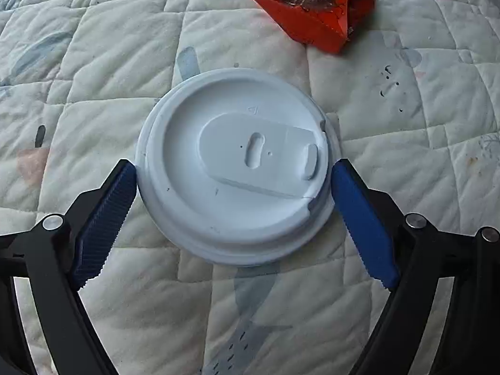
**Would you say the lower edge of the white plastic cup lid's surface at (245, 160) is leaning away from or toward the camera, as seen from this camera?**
Toward the camera

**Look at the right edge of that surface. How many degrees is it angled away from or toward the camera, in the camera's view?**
6° away from the camera

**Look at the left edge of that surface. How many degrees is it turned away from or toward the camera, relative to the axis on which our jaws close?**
3° toward the camera

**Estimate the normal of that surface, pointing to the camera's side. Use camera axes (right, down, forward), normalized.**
(0.12, -0.20, -0.97)

